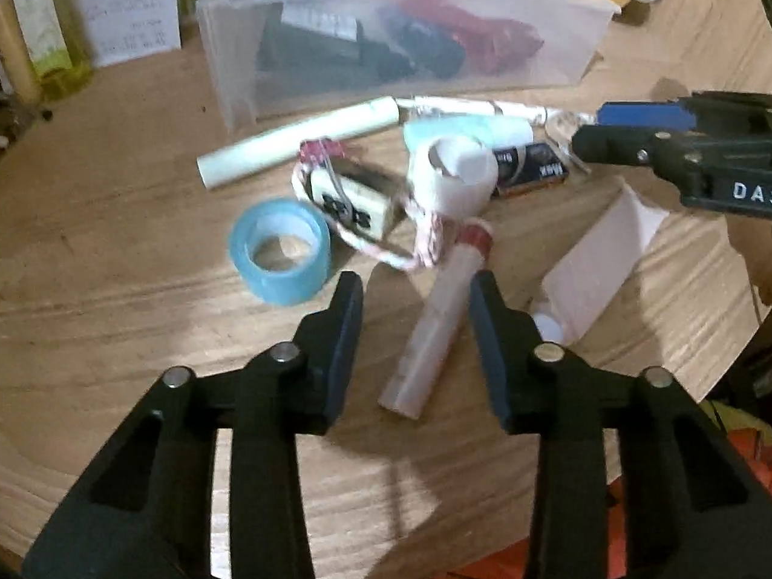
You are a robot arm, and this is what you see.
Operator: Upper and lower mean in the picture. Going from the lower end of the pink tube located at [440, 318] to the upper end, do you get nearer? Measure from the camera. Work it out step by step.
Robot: Ends: upper [479, 219]; lower [398, 415]
Axis, lower to upper (right, down, forward): x=0.42, y=-0.82, z=0.39
Result: no
